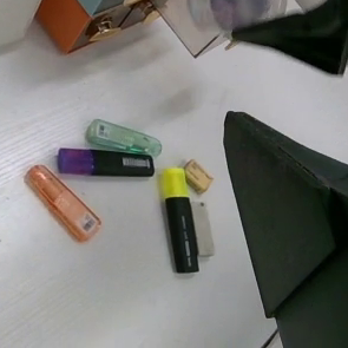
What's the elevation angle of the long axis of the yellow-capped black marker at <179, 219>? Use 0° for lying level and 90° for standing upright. 0 degrees.
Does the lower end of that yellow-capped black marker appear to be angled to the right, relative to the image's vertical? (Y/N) Y
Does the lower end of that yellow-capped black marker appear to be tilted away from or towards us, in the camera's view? Towards.
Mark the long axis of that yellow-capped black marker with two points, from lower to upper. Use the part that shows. <189, 272> and <170, 168>
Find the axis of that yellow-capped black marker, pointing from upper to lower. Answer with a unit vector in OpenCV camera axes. x=0.16, y=0.95, z=-0.28
